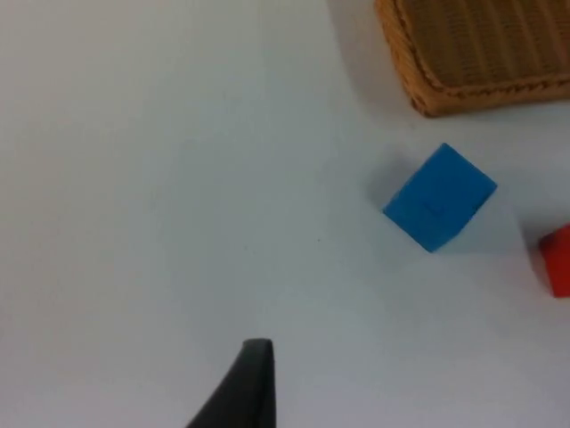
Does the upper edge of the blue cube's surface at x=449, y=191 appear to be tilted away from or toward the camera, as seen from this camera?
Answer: away
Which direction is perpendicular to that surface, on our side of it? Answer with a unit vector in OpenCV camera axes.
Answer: [0.08, -0.34, -0.94]
